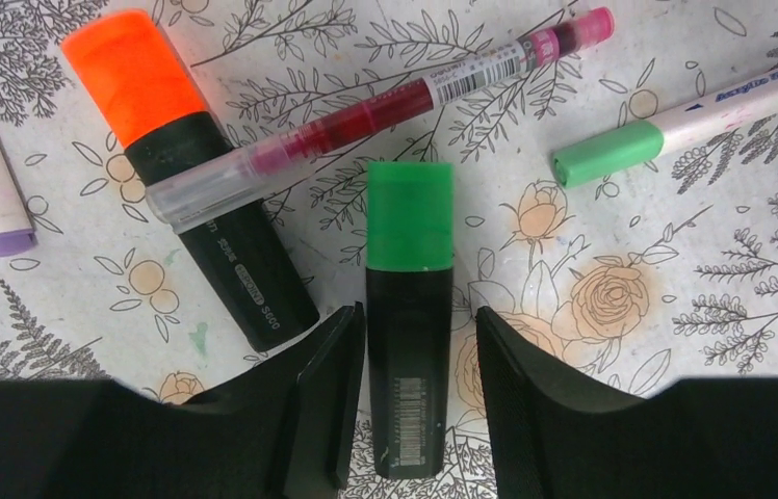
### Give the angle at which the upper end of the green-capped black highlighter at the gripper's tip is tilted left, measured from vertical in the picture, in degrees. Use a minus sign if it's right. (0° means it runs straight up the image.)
-1

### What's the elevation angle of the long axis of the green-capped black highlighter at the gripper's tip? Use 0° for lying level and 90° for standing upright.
6 degrees.

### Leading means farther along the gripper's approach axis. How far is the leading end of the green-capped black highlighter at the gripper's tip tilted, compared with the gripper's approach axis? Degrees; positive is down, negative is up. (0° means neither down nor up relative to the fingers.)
-56

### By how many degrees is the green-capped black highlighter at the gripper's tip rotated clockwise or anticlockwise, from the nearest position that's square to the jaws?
Clockwise by 1 degree.

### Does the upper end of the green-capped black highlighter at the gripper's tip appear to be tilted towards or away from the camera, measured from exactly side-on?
Towards.

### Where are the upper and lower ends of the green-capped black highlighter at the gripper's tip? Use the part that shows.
x=409, y=163 and x=406, y=478

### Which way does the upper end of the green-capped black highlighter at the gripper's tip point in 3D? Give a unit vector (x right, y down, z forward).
(0.00, -0.97, -0.26)

